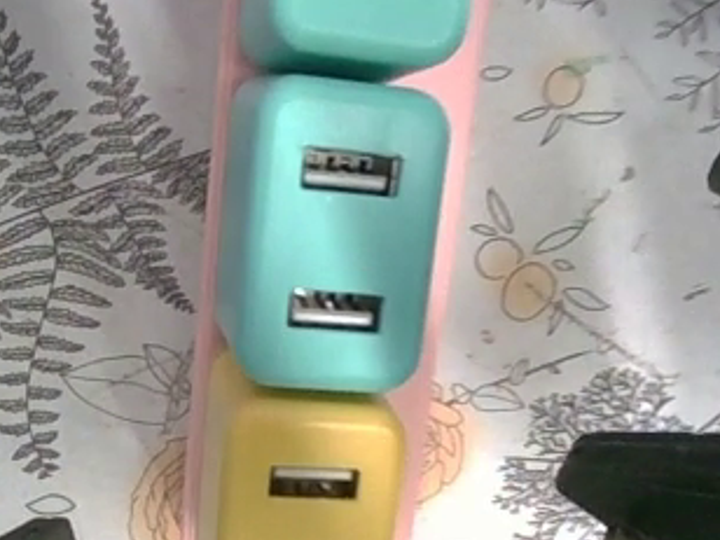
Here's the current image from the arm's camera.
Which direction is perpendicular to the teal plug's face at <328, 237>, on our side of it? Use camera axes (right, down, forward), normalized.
(0.18, 0.15, -0.97)
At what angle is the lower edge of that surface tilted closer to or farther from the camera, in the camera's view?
Farther from the camera by 7°
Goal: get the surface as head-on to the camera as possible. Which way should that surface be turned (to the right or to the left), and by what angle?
Turn it to the left by 8°
